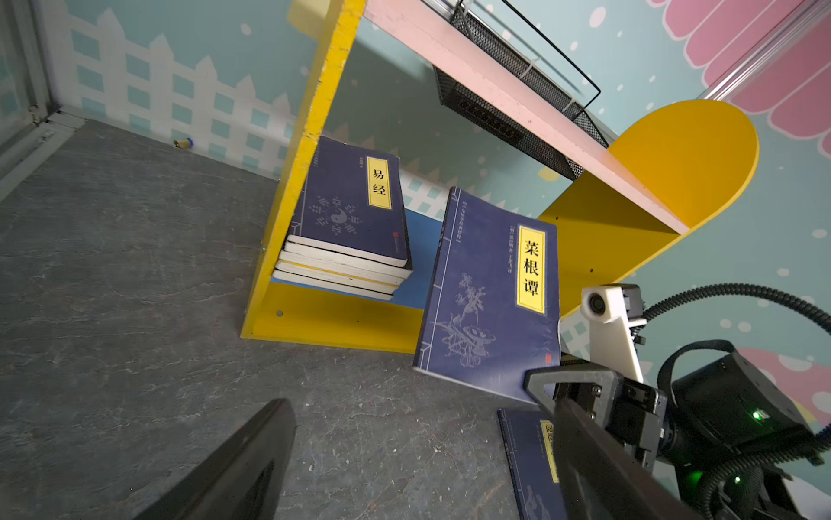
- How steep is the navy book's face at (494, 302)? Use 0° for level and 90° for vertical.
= 22 degrees
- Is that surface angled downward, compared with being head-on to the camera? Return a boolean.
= false
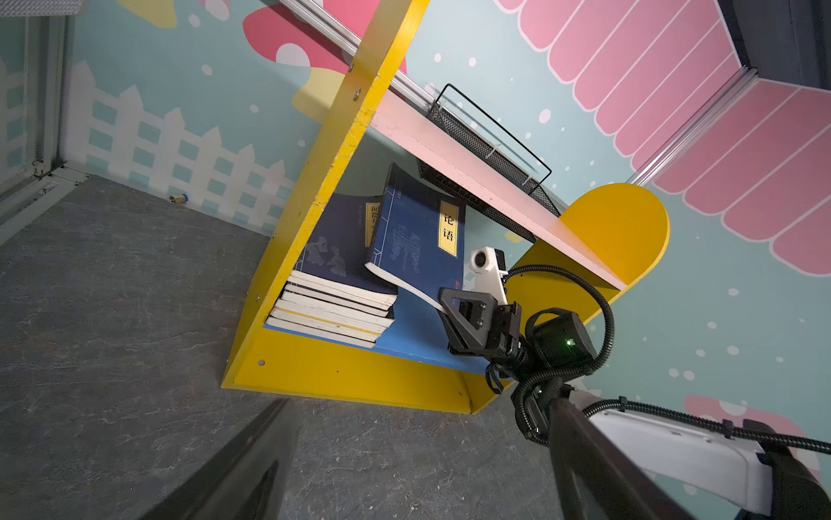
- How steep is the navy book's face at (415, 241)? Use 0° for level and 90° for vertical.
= 18 degrees
